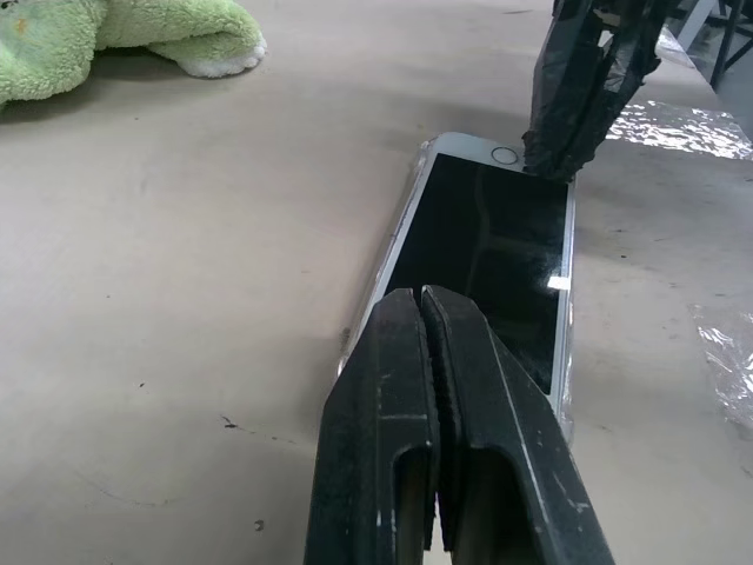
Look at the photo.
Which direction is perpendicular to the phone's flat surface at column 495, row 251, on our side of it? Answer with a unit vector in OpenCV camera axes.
[0.07, -0.61, -0.79]
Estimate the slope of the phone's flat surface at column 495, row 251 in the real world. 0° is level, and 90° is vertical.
3°.
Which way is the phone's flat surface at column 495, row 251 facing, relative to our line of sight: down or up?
Up.
